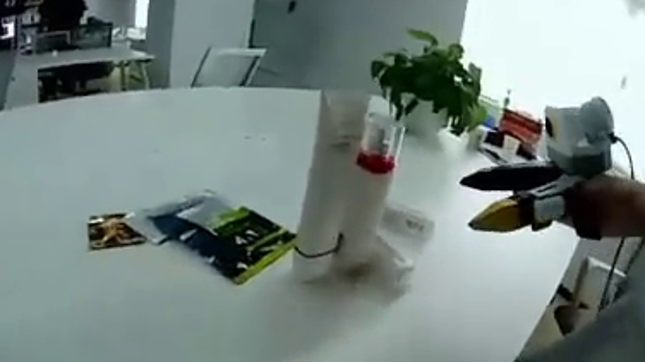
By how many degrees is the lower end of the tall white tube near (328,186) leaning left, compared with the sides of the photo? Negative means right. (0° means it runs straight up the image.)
12
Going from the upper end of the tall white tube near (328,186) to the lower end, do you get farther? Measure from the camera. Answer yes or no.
yes
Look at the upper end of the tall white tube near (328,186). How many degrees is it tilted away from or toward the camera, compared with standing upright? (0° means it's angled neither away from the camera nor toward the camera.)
1 degree away
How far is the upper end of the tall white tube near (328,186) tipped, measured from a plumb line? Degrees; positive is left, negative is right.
1
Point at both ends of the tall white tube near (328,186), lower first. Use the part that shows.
(306,280) and (347,90)
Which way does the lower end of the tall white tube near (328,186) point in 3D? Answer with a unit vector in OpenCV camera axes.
(-0.20, 0.91, 0.36)
